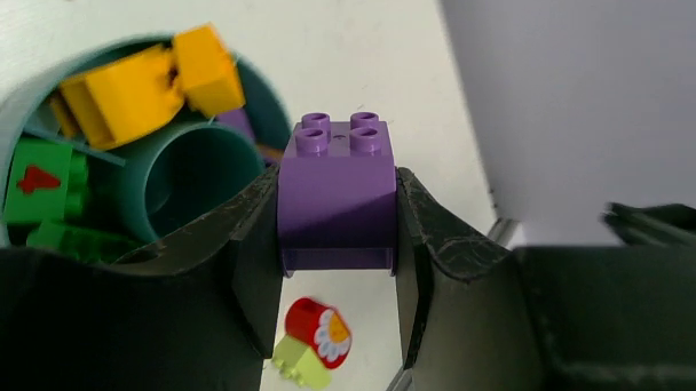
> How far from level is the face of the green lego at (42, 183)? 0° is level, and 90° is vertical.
28 degrees.
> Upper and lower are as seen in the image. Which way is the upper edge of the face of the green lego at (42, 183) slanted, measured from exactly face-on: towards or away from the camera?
Away.
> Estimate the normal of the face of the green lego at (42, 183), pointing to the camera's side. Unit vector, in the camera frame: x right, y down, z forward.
(0.41, -0.16, -0.90)
